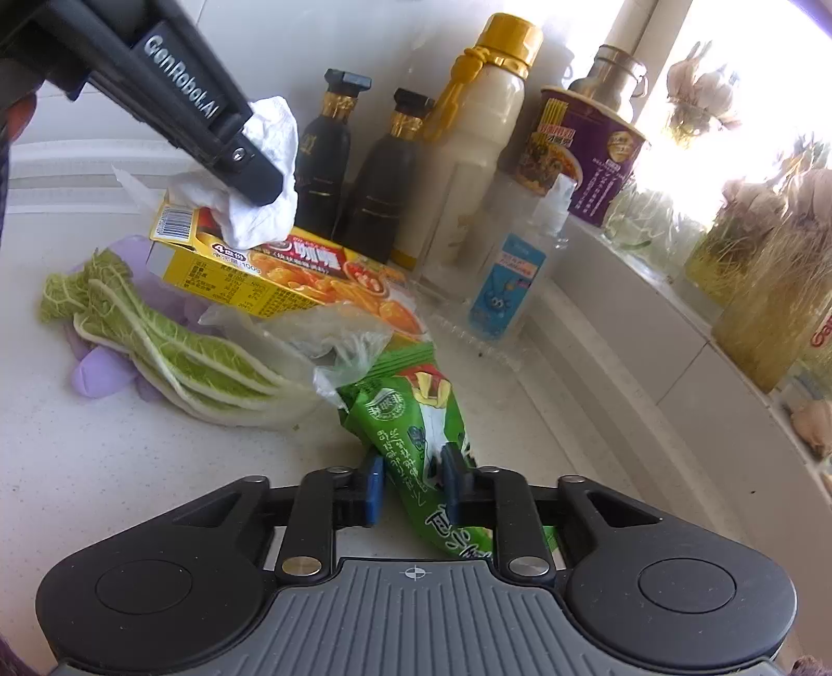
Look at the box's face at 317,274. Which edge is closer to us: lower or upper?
lower
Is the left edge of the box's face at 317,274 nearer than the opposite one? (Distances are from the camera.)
yes
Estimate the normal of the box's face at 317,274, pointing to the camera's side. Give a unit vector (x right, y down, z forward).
(0.62, -0.68, -0.39)
